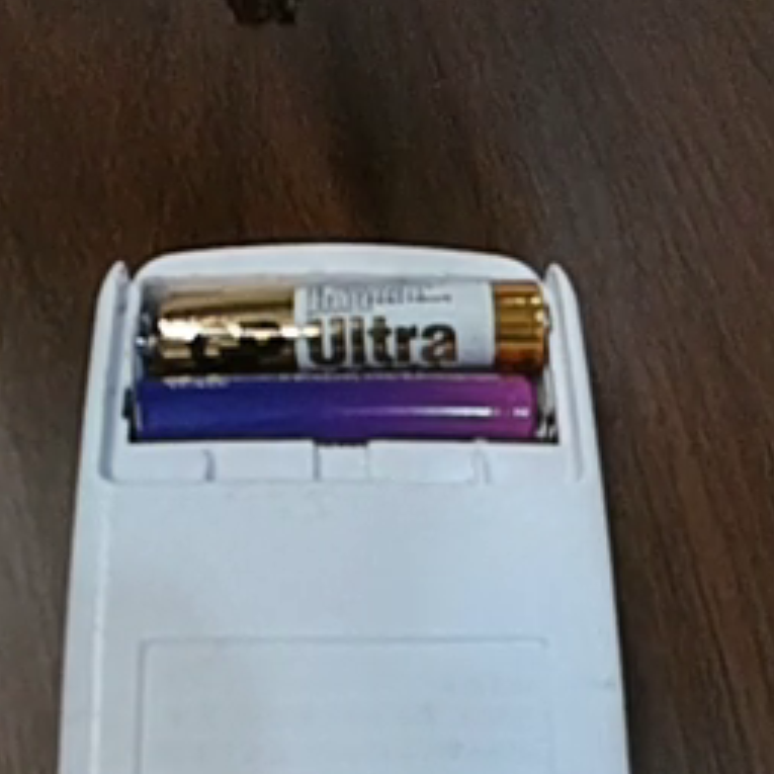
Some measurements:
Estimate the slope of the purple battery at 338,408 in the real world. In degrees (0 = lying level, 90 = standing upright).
1°

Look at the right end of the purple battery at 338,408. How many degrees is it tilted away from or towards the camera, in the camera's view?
2° away from the camera

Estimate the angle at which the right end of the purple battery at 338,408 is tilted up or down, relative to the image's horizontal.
1° up

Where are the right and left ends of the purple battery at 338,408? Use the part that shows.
541,409 and 134,415

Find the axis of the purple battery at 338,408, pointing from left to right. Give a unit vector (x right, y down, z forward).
[1.00, 0.00, 0.09]

